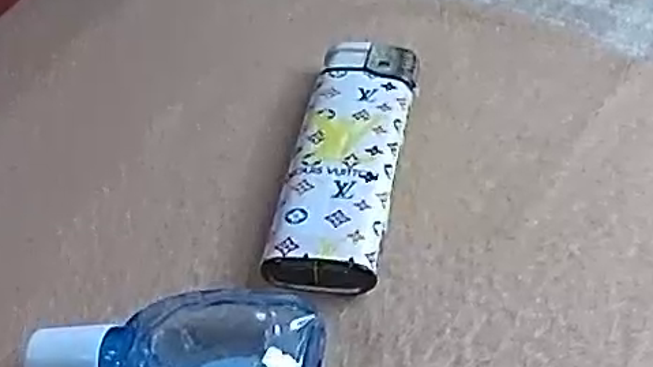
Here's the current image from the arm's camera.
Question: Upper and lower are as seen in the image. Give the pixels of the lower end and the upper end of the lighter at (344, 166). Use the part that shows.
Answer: (313, 292) and (377, 42)

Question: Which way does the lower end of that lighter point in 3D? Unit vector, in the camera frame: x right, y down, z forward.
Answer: [-0.16, 0.67, -0.72]

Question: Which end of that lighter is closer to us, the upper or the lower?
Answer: Lower.

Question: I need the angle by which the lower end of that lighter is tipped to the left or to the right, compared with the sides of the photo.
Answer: Left by 14°.

